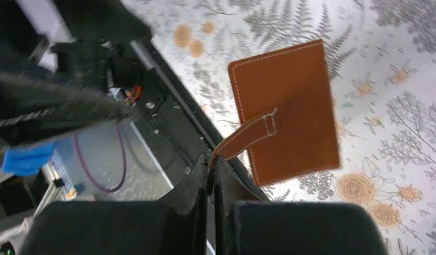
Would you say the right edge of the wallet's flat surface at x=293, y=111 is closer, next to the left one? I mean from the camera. no
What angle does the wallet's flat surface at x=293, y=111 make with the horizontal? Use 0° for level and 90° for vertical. 36 degrees
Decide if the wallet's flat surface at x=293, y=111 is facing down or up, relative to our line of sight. down
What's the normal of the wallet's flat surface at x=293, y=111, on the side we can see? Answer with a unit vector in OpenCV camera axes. [0.10, 0.21, -0.97]
